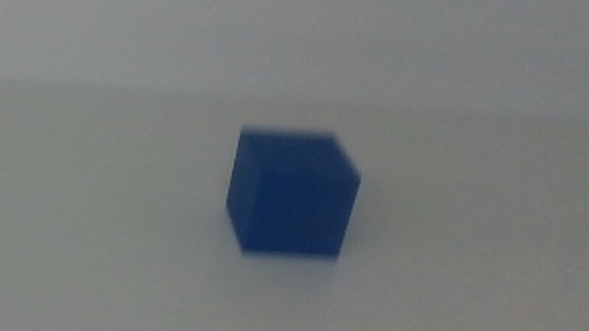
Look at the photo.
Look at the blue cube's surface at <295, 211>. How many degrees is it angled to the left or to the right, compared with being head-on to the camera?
10° right.
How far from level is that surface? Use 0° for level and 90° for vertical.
86°.
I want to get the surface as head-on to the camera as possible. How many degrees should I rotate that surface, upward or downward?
Turn it 34° up.
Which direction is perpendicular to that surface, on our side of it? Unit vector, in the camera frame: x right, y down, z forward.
[0.14, 0.52, -0.84]
